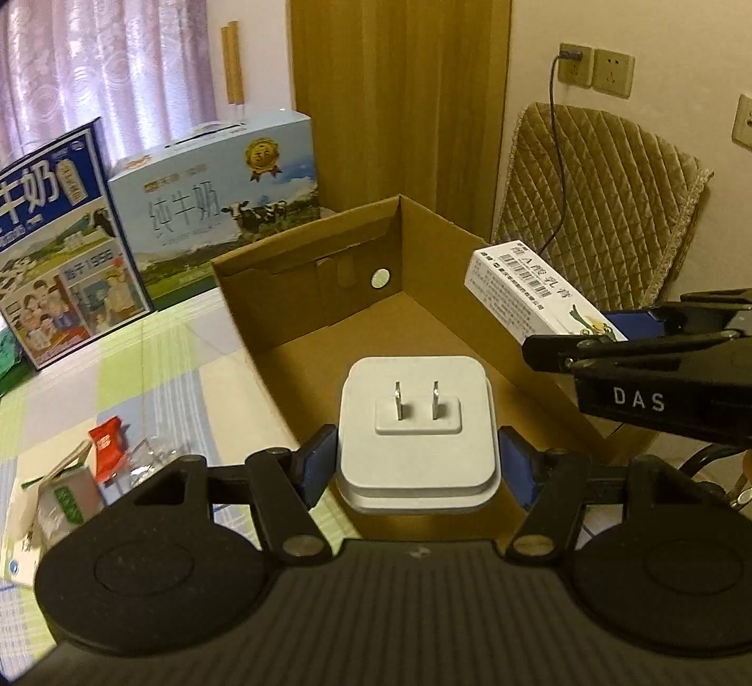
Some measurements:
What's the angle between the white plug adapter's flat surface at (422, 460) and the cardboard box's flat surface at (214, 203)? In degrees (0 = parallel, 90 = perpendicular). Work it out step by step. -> Normal (right, down, forward): (-0.10, -0.60, -0.80)
Other normal: (0.49, 0.56, -0.67)
Result: 81°
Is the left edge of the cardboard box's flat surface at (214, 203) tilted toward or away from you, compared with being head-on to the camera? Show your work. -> Normal (right, down, forward): (0.49, 0.56, -0.67)
Result: toward
